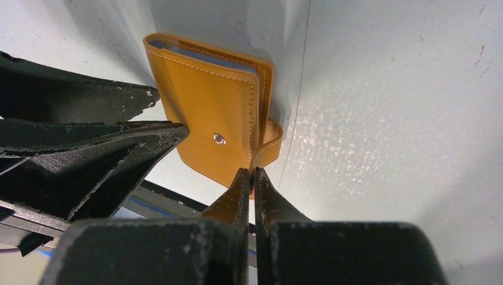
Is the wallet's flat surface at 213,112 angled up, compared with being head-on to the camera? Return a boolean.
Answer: False
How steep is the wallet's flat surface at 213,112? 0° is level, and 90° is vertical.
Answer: 6°
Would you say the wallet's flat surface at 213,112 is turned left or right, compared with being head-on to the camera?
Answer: Left
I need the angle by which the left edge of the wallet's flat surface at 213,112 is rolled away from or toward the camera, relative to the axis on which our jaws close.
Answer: 28° away
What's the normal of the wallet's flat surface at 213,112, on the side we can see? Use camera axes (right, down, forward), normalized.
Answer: x=-0.48, y=0.63, z=-0.60
